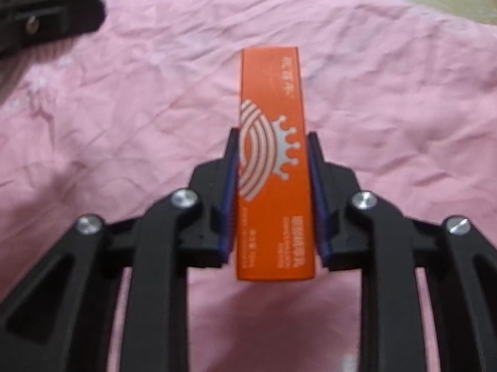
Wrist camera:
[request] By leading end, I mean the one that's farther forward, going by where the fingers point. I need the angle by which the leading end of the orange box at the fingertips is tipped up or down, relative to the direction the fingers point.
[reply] 38 deg up
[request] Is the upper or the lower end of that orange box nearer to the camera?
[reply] the lower end
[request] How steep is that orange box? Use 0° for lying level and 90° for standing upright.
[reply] 9 deg
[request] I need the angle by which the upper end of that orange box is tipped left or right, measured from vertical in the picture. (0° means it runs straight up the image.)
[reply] 2 deg left
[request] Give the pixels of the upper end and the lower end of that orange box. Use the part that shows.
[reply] (269, 46) and (276, 282)
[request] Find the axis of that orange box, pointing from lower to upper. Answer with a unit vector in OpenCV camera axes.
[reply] x=0.00, y=-0.96, z=0.26
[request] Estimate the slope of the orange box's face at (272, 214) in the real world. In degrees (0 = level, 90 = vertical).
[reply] 14 deg
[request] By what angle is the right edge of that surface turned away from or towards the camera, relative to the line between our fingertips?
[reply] 0 deg
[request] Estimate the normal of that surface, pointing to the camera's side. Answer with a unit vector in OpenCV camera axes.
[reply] x=-0.07, y=-0.20, z=-0.98
